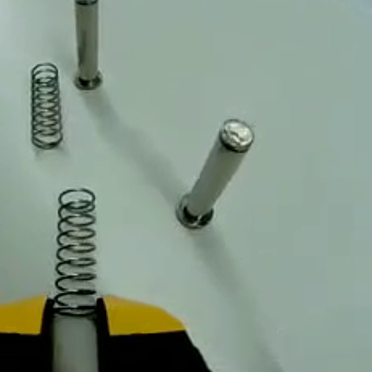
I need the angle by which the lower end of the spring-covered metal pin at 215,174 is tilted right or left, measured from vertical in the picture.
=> 28 degrees left
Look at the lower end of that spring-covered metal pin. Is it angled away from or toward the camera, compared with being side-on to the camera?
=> away from the camera
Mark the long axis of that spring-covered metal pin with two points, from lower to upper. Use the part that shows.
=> 185,226 and 242,121
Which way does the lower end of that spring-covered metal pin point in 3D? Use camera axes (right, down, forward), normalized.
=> [-0.22, 0.49, 0.84]
